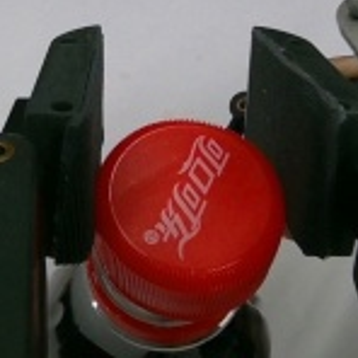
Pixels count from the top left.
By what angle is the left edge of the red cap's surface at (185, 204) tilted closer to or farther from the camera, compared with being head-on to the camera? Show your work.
Normal (right, down, forward): x=0.09, y=-0.44, z=-0.89
Result: Closer by 7 deg.
